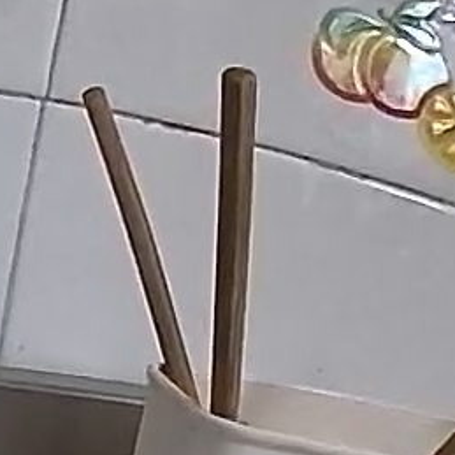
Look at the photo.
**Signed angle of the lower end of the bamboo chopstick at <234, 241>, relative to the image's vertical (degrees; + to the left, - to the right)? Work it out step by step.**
Ends: lower <223, 416>; upper <240, 67>
Result: 3

